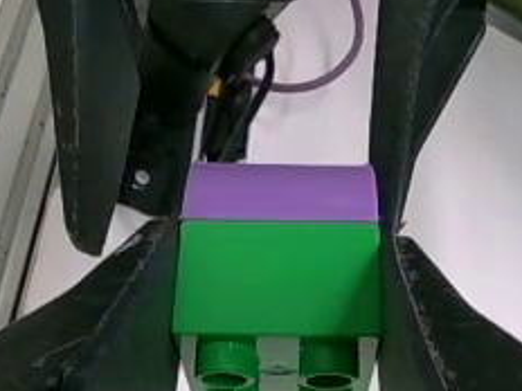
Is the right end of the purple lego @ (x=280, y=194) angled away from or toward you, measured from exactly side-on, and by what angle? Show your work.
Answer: Ends: right (x=376, y=195); left (x=183, y=194)
Axis, left to right (right, down, forward): x=1.00, y=0.00, z=-0.04
Result: 1° toward me
